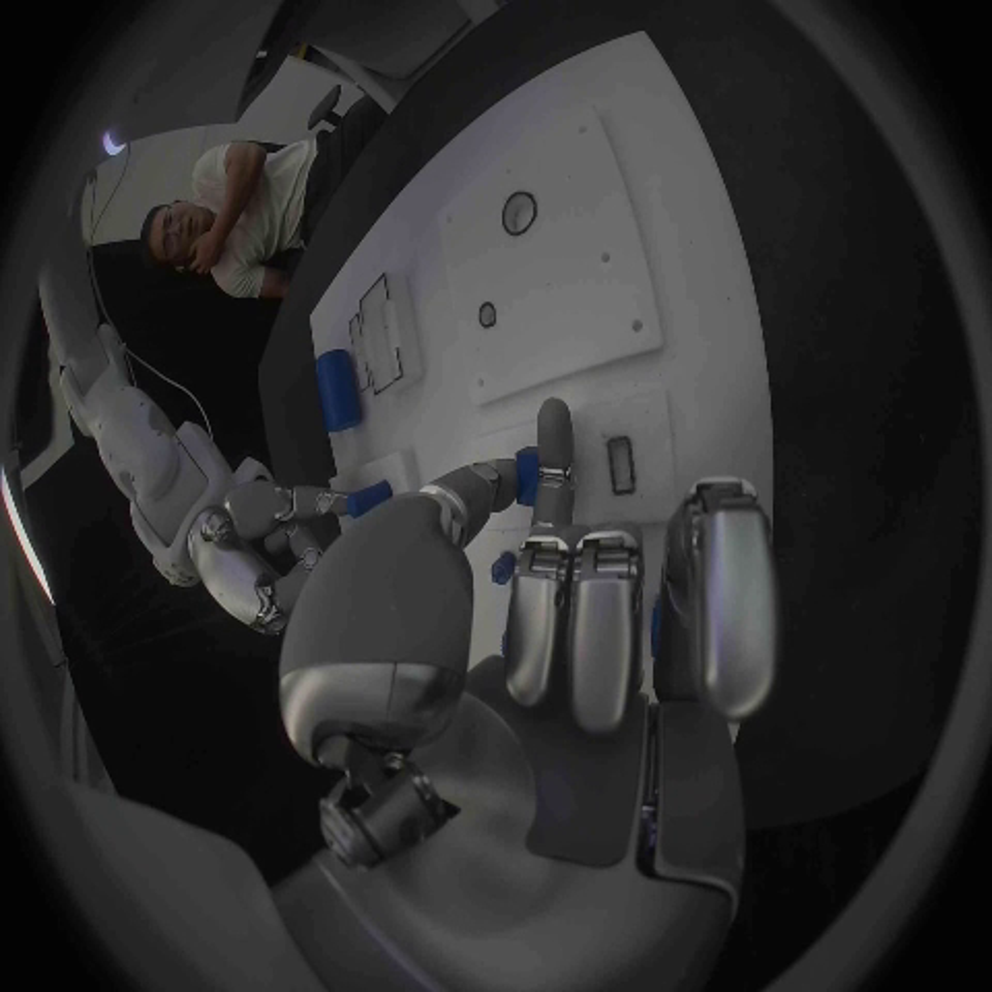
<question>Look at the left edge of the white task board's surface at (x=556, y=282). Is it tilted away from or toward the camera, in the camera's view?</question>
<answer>away</answer>
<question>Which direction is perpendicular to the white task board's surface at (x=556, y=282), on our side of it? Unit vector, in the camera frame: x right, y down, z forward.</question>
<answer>(-0.55, 0.26, -0.80)</answer>
